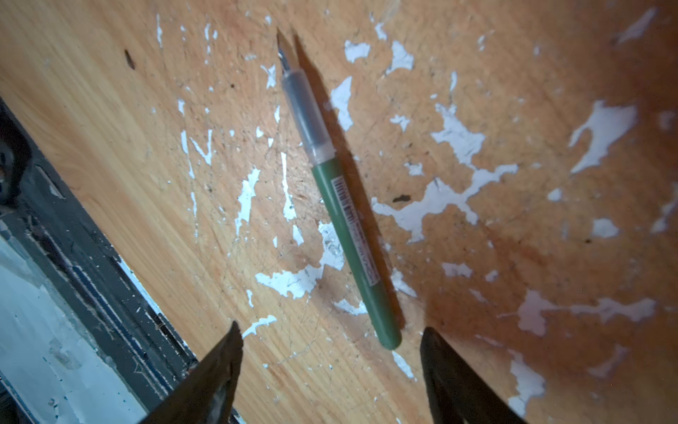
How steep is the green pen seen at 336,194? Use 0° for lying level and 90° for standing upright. 1 deg.
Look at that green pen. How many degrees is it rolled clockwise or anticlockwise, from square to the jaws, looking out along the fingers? Anticlockwise by 23 deg.
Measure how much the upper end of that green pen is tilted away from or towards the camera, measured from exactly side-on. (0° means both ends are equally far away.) Towards the camera by 8 deg.
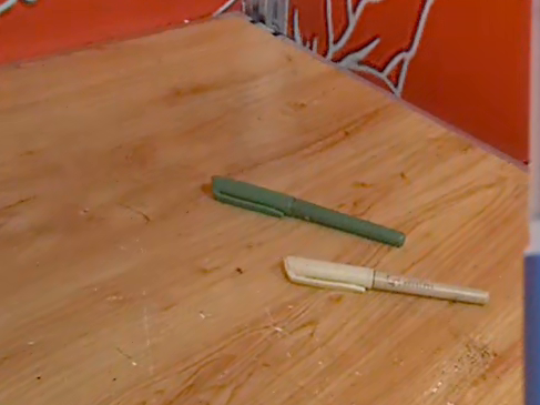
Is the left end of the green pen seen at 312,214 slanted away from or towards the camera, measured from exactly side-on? Away from the camera.
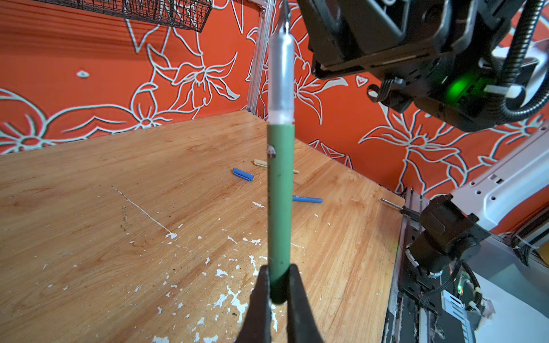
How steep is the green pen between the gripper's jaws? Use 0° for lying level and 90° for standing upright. 62 deg.
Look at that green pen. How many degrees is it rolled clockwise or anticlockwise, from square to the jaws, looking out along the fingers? Clockwise by 2 deg.
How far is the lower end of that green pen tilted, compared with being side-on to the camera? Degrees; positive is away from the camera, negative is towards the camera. 8
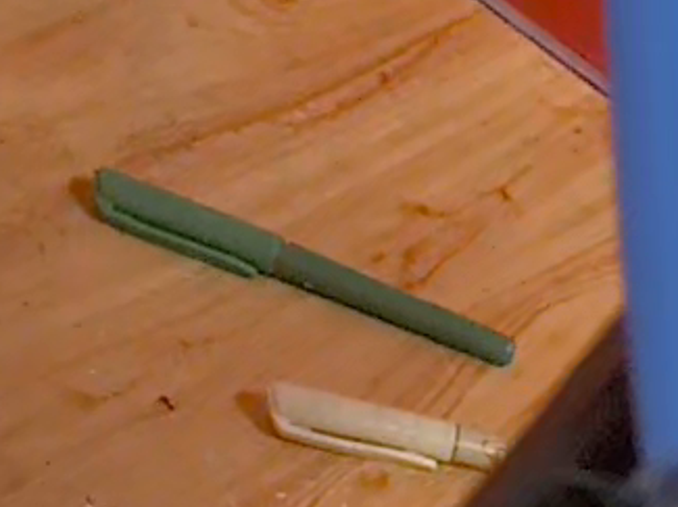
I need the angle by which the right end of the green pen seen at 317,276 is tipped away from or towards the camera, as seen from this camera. Towards the camera by 6 deg.
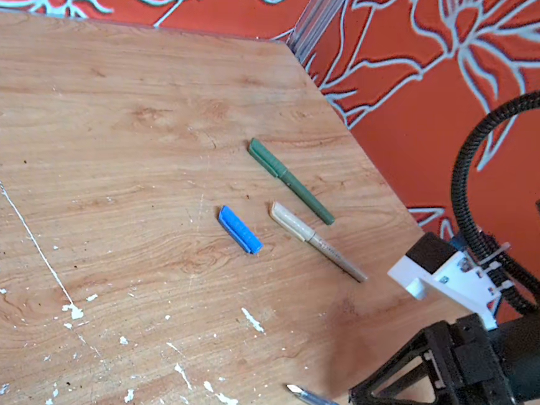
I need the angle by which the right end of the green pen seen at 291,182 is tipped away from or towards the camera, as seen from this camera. Towards the camera by 1 deg.
